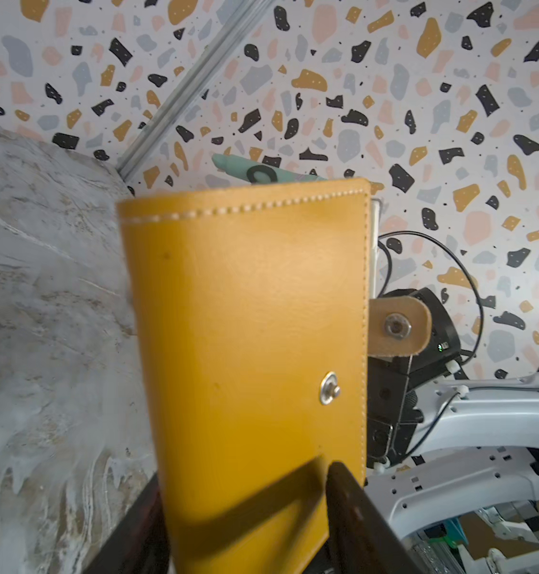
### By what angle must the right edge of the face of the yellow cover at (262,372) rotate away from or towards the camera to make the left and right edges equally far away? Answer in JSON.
{"turn": "towards", "degrees": 43}

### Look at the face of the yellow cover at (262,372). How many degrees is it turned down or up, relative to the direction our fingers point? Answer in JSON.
{"direction": "up", "degrees": 15}

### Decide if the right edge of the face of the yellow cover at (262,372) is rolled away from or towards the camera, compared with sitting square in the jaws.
away

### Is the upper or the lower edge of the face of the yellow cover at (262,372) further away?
the lower edge

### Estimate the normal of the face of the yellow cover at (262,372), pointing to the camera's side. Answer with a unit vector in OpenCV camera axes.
(0.67, 0.13, -0.73)

